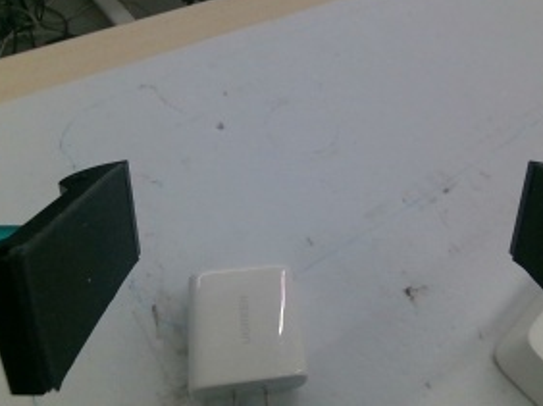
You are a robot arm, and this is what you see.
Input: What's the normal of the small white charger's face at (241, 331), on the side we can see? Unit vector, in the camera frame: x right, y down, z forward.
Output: x=0.02, y=-0.58, z=-0.81
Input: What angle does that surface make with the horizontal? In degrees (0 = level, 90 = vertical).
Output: 2 degrees
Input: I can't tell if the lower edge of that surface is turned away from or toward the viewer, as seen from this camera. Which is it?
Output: toward
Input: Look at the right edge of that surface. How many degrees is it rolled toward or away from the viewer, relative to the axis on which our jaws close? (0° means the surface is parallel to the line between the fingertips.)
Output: 3 degrees away
